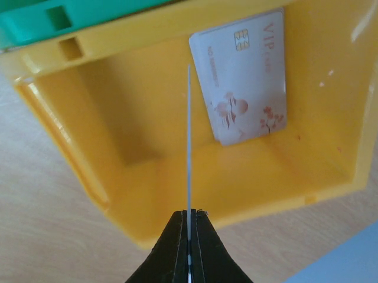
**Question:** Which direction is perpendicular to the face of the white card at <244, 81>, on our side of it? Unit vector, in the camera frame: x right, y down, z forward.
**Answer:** x=0.09, y=0.52, z=-0.85

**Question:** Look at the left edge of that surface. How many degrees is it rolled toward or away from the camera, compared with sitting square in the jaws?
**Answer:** 5° toward the camera

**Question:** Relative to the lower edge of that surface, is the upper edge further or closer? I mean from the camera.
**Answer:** Closer

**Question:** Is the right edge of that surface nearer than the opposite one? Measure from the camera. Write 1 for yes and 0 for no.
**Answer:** 0

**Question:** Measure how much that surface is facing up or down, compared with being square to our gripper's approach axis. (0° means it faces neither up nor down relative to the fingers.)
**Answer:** 5° down

